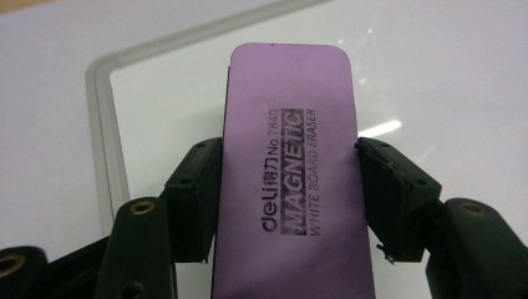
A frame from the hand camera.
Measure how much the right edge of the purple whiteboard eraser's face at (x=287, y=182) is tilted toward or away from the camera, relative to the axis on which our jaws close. away from the camera by 1°
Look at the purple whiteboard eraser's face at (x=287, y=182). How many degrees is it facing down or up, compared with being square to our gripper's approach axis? up by 38°
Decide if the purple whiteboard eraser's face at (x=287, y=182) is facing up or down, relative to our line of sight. up
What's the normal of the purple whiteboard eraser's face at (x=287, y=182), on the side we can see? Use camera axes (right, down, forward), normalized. (0.02, -0.36, -0.93)
